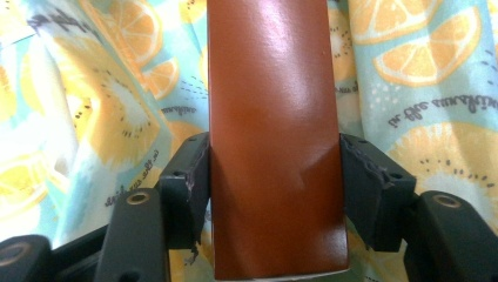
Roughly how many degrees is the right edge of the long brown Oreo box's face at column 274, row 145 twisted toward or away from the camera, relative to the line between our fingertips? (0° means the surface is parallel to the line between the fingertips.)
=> 2° away from the camera.
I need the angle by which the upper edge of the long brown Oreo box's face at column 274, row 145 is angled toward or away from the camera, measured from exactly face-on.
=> 8° away from the camera.
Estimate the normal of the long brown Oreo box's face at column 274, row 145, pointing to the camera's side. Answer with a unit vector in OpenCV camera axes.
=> [0.05, -0.16, -0.99]
